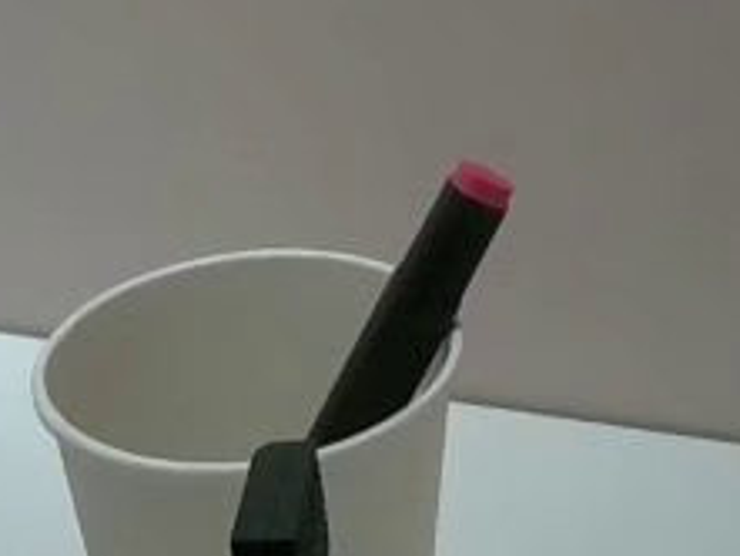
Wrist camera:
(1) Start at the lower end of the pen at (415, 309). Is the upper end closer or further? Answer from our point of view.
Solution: closer
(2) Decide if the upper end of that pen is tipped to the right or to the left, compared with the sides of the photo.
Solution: right
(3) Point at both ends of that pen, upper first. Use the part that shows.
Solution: (492, 170) and (334, 453)
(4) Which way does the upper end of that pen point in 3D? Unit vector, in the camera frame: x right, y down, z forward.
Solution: [0.48, -0.86, -0.17]
